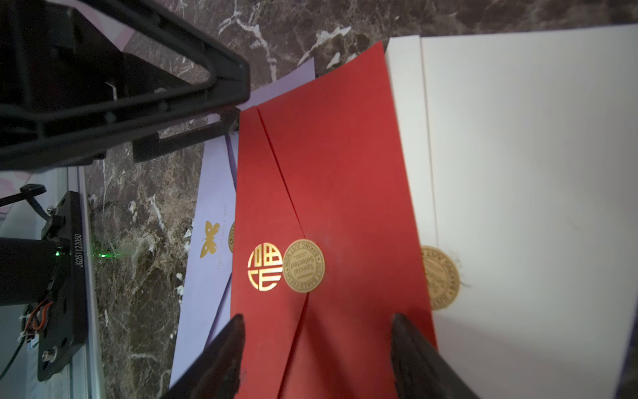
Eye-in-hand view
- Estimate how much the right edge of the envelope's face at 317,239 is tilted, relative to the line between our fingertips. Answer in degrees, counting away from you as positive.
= -25
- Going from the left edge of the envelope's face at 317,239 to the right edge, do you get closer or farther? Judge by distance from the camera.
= Closer
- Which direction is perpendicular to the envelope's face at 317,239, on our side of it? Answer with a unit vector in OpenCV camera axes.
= [-0.41, -0.22, -0.88]
